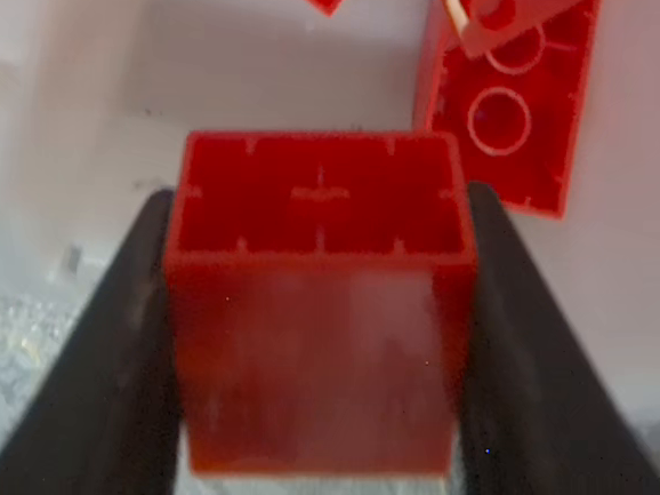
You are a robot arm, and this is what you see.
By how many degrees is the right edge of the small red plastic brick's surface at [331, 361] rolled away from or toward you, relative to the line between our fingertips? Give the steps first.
Normal (right, down, forward): x=0.01, y=0.69, z=-0.72
Line between the fingertips: x=1.00, y=0.00, z=0.02
Result: 0 deg
